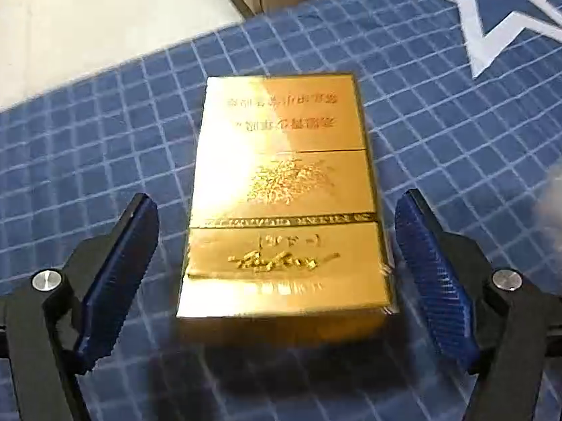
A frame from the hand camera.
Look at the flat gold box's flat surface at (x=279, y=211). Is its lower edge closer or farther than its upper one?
Closer
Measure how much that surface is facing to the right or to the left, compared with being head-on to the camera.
Left by 5°
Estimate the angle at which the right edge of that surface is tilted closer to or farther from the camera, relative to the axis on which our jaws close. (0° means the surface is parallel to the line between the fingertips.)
Closer by 6°
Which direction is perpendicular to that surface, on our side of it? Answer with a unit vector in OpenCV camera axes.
x=-0.08, y=-0.45, z=-0.89
